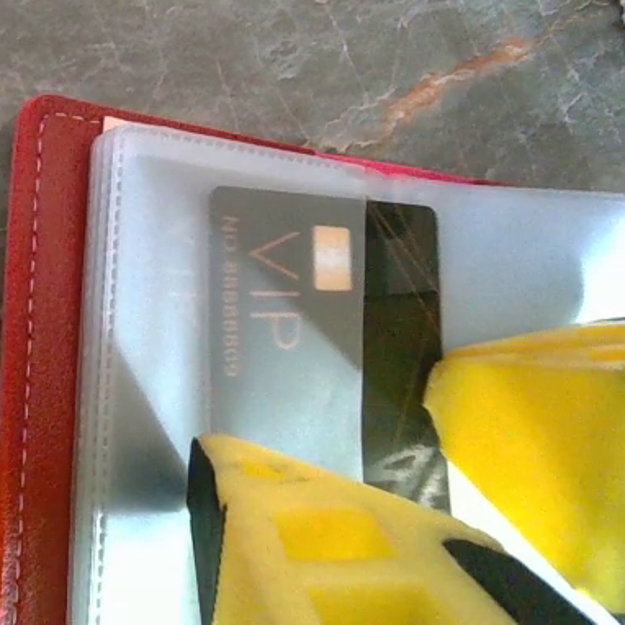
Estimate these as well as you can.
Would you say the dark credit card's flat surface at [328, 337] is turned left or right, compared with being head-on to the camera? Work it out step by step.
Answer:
Normal (right, down, forward): (0.69, 0.00, -0.72)
Result: right
